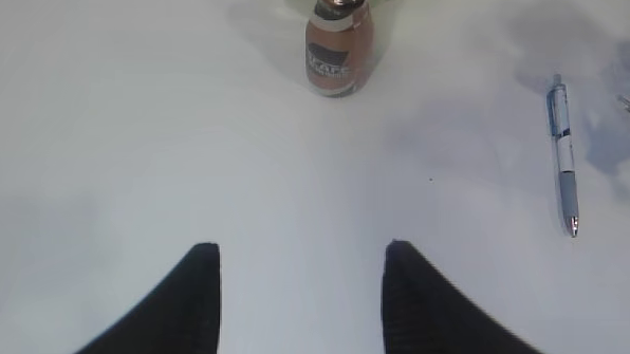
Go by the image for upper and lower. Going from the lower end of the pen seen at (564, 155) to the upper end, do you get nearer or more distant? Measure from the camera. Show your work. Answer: Ends: upper (554, 75); lower (574, 236)
Axis, lower to upper (right, down, forward): (0.05, -0.96, 0.28)
Result: more distant
